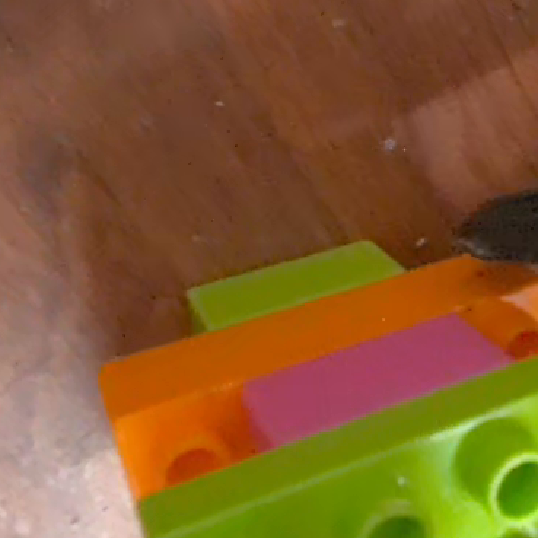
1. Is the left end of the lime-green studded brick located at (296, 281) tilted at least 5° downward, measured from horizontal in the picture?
yes
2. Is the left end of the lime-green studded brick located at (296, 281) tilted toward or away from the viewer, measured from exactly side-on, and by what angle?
8° toward the viewer
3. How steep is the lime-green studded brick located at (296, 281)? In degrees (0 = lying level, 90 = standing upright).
1°
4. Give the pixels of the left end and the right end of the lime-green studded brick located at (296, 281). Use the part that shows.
(190, 313) and (396, 252)
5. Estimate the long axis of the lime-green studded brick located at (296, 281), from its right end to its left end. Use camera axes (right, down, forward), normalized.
[-0.96, 0.27, -0.12]
